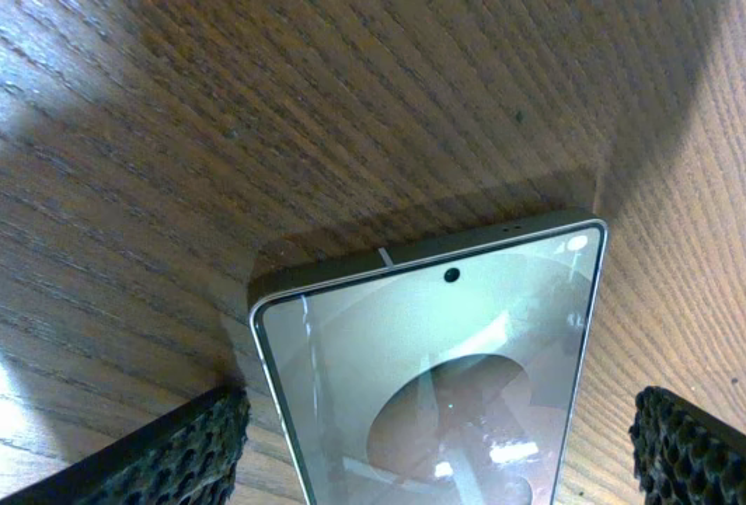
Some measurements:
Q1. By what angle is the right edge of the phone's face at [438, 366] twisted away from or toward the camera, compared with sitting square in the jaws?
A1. 22° away.

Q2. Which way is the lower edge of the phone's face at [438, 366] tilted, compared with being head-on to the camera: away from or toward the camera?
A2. Away.

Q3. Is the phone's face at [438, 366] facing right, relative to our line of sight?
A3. Yes.

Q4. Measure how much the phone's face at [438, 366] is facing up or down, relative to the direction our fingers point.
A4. 6° down.

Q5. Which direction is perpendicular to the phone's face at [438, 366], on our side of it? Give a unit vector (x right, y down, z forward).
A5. (0.25, 0.50, -0.83)

